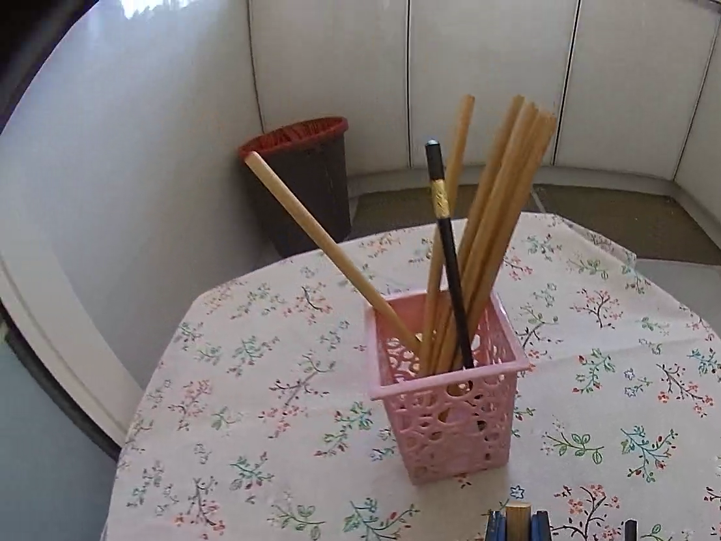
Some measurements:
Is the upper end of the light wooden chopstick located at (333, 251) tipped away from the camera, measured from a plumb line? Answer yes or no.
yes
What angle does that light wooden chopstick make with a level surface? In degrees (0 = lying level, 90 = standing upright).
52°
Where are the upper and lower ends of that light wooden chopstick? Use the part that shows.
(248, 154) and (422, 351)
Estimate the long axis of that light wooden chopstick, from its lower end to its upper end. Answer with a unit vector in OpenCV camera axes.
(-0.66, -0.74, -0.11)
